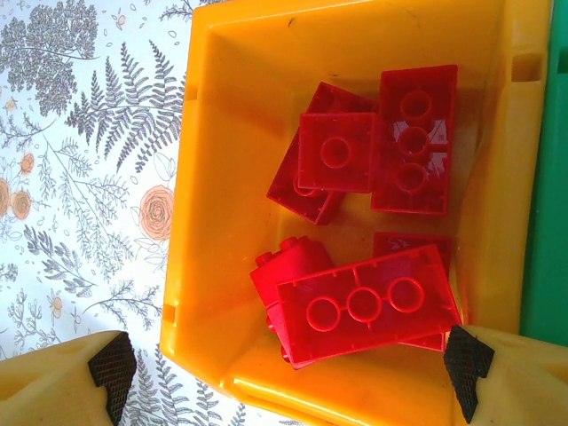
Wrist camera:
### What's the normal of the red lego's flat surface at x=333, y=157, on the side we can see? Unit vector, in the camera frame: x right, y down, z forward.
[-0.38, 0.12, -0.92]

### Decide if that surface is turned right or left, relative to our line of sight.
Left

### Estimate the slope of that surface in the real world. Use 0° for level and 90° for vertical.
9 deg

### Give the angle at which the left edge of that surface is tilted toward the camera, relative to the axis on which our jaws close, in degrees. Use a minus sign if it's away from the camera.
-22

